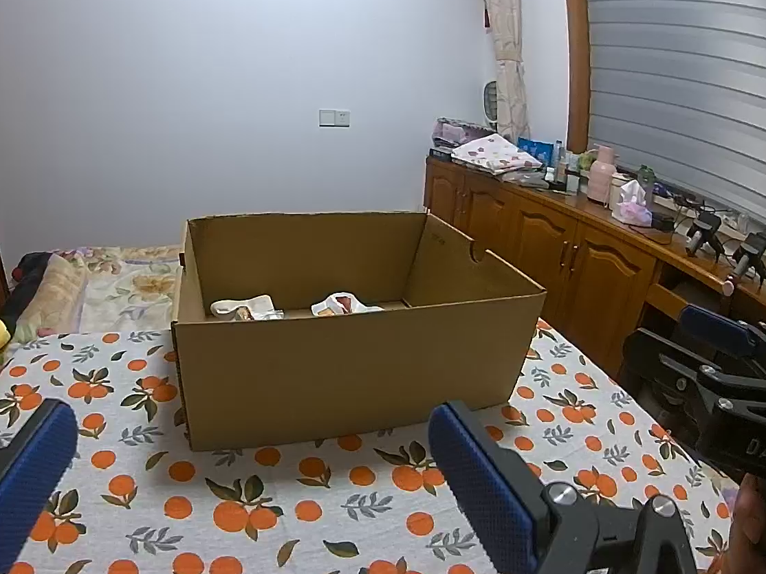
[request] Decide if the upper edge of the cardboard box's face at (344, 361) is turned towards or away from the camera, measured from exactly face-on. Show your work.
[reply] Normal (right, down, forward): (0.38, 0.47, -0.80)
Result: towards the camera
